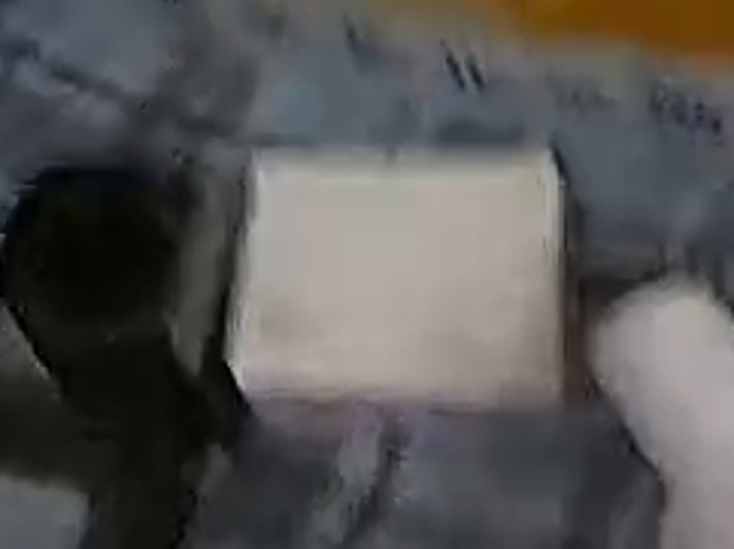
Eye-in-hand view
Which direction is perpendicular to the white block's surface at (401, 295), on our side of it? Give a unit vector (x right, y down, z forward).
[-0.16, -0.47, -0.87]
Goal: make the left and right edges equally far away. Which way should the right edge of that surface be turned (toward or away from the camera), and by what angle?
turn it 10 deg away from the camera
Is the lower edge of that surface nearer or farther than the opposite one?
nearer
